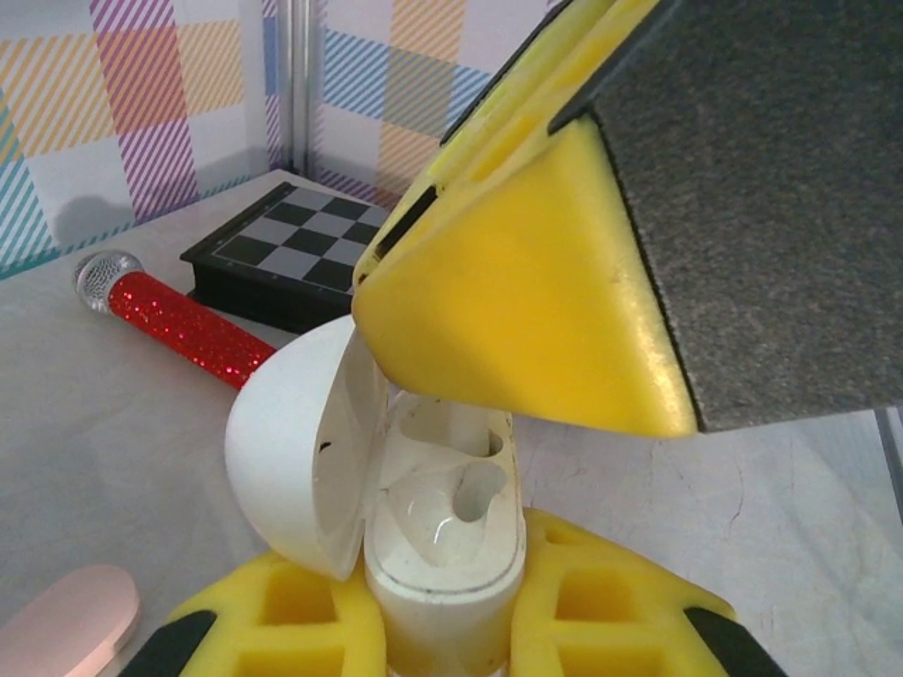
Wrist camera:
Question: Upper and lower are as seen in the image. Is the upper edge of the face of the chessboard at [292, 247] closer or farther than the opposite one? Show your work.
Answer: Normal (right, down, forward): (0.17, -0.78, -0.60)
Result: farther

